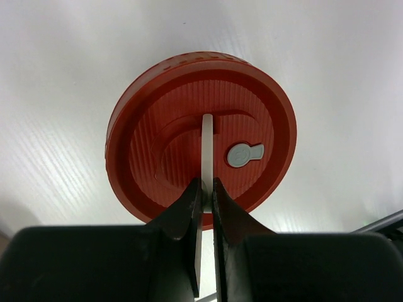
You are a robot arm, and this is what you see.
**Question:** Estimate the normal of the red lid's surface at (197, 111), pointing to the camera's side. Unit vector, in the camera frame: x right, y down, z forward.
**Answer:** [0.23, 0.42, -0.88]

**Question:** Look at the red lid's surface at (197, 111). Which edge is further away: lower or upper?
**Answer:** Lower

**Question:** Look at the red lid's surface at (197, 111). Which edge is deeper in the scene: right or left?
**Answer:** Right

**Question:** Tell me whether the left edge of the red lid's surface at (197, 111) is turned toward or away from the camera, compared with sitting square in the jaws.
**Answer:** Toward

